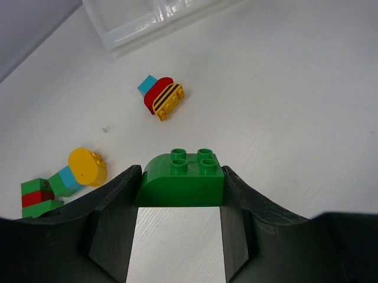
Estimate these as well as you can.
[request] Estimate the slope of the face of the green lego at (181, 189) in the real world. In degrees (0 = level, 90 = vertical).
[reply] 41 degrees
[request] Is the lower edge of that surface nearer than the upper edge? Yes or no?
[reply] no
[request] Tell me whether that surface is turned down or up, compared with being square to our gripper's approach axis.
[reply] up
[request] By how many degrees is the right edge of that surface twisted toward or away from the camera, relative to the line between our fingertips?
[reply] away by 3 degrees
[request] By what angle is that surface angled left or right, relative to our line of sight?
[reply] right by 2 degrees
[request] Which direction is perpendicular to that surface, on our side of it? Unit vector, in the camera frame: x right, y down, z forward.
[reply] (0.06, 0.37, -0.93)
